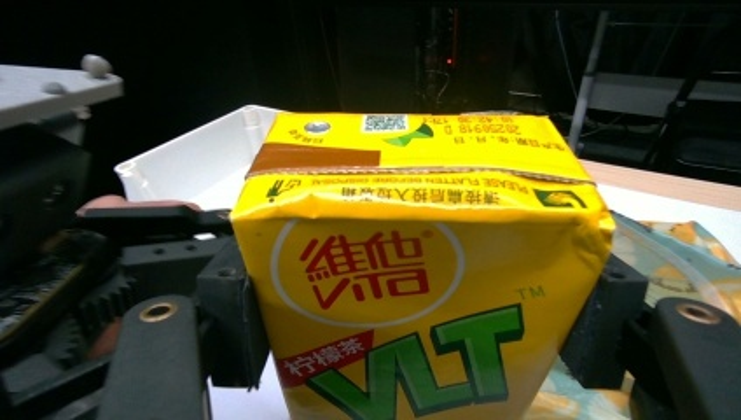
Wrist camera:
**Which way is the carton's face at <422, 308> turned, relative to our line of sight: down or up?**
down

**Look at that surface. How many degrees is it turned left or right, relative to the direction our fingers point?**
2 deg left

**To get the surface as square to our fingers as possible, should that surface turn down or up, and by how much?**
turn it 14 deg up

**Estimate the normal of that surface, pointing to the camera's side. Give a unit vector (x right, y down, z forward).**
(-0.03, 0.53, -0.85)

